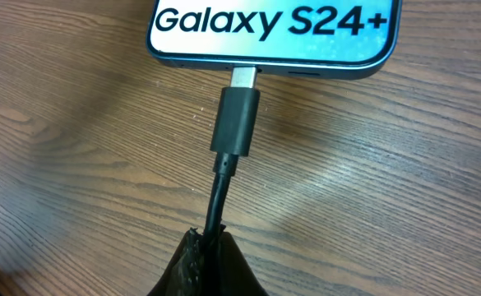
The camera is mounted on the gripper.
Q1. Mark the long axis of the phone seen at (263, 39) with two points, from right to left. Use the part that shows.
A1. (395, 45) and (146, 35)

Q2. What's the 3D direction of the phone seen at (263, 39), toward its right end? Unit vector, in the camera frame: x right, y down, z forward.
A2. [0.96, 0.16, -0.22]

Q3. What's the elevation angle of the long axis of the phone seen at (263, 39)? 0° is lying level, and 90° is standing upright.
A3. 4°.

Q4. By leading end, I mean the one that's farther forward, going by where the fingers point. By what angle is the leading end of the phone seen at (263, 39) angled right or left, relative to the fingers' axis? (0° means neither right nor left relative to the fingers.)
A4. Left by 70°.

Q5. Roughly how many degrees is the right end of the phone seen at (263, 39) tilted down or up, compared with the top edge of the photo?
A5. Down by 2°.

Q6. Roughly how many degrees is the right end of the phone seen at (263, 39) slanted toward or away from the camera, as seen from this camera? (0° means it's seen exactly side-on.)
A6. Toward the camera by 13°.

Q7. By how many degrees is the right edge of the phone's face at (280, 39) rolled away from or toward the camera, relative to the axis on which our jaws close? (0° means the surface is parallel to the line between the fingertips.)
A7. Toward the camera by 17°.

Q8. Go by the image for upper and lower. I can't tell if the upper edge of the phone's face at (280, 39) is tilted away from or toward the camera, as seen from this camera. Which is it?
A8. Away from the camera.

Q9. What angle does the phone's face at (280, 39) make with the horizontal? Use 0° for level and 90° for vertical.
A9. 5°.

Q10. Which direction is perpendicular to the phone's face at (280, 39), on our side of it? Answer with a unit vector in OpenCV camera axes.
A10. [-0.20, -0.13, -0.97]

